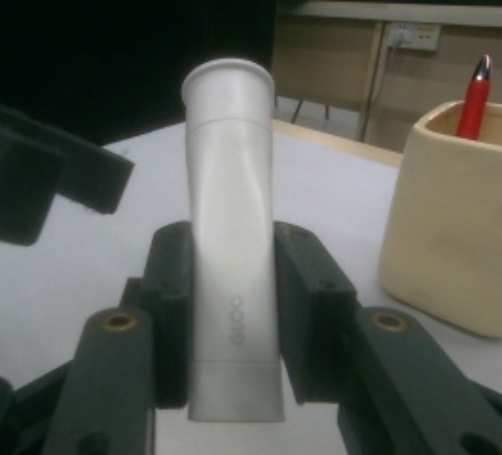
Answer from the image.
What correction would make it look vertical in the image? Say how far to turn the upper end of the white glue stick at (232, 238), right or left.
turn it 2° right
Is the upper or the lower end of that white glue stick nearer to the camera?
the lower end
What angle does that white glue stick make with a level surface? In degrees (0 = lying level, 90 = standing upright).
43°
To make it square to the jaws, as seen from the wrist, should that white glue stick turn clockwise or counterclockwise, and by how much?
0°
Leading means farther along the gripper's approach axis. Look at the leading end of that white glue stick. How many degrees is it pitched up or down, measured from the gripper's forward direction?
56° up
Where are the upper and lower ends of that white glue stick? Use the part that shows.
(227, 60) and (237, 421)
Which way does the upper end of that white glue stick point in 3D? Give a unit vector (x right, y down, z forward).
(-0.04, -0.96, 0.27)
